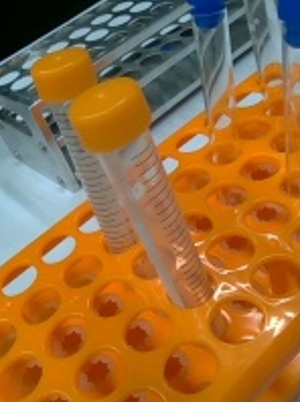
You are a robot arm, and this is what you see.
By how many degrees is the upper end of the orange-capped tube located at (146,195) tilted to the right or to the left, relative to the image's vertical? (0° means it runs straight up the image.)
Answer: 24° left.
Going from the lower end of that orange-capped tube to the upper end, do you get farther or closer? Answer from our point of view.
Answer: Closer.
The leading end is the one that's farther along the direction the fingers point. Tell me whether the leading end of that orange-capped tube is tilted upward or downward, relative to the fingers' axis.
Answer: Down.
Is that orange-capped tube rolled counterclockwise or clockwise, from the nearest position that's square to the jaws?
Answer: CCW.
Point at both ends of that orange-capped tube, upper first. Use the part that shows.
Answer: (96,84) and (196,305)
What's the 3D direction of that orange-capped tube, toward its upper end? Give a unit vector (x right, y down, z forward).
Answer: x=-0.32, y=-0.72, z=-0.61
